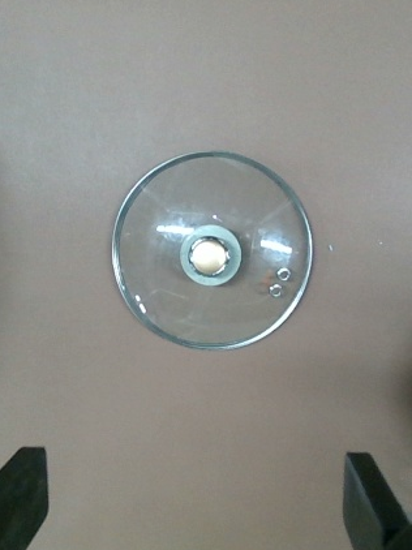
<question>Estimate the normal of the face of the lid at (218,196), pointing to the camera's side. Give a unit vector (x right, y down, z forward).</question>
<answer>x=-0.08, y=0.12, z=-0.99</answer>
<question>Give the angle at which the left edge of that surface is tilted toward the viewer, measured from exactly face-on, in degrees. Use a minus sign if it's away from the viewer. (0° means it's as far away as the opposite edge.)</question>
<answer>-3</answer>
